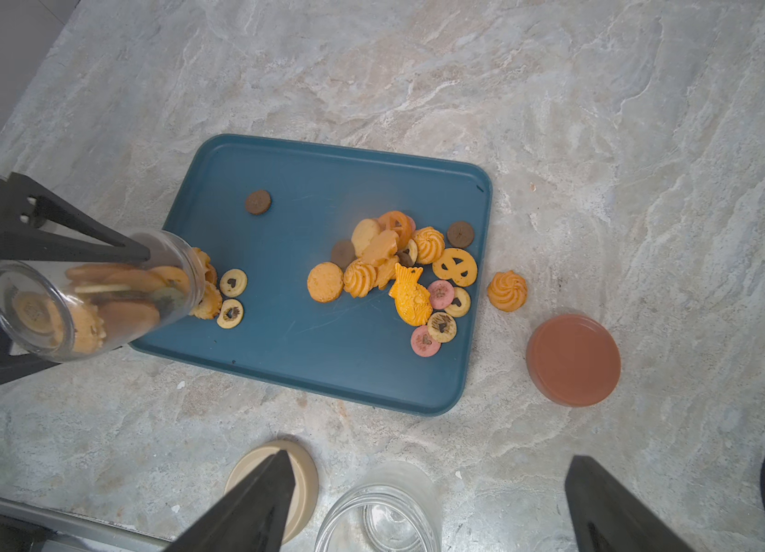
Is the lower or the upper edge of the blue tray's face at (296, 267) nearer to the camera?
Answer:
The lower edge
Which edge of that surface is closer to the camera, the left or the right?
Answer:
The right edge
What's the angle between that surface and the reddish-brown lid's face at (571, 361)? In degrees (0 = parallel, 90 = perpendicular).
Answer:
2°
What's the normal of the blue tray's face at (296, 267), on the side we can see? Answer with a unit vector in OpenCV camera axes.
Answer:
x=-0.20, y=-0.33, z=-0.92
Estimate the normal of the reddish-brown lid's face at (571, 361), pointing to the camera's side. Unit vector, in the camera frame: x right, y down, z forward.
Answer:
x=-0.18, y=-0.30, z=-0.94
